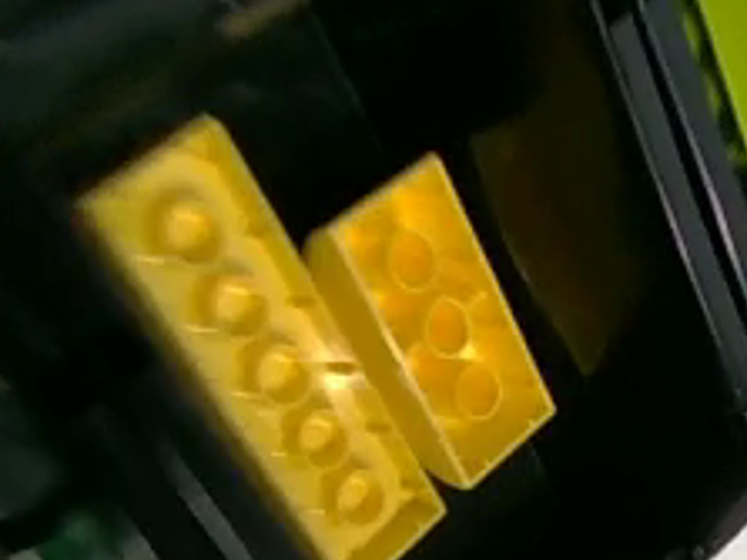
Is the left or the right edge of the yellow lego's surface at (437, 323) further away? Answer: right
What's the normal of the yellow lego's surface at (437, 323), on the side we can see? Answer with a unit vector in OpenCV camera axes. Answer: (0.46, 0.03, -0.89)
